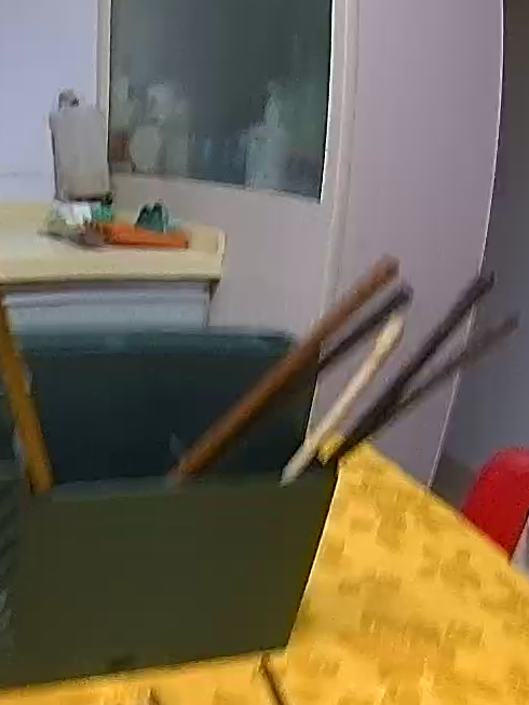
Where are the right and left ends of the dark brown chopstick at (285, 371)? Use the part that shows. (396, 260) and (172, 483)
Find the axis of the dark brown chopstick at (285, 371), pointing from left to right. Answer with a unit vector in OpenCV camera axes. x=0.69, y=-0.71, z=-0.09
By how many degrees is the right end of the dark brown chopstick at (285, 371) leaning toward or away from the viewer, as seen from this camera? 6° toward the viewer
